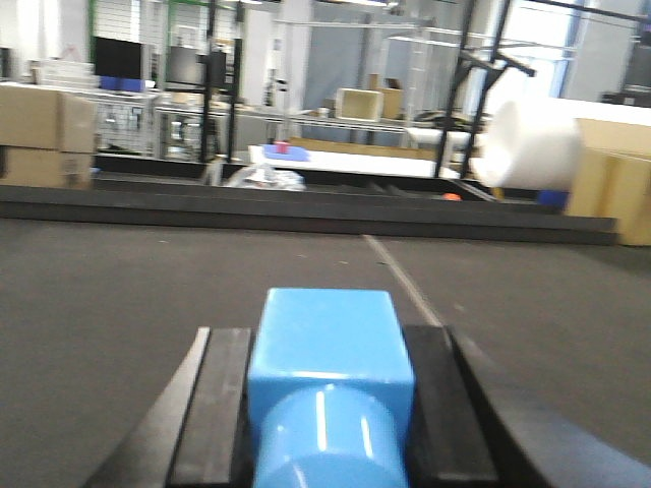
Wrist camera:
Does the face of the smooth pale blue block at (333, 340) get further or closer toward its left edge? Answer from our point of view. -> Closer
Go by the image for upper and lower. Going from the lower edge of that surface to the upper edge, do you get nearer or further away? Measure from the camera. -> Further away
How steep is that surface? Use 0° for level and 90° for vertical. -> 4°
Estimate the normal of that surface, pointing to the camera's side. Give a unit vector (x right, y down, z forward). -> x=0.08, y=-0.92, z=-0.39
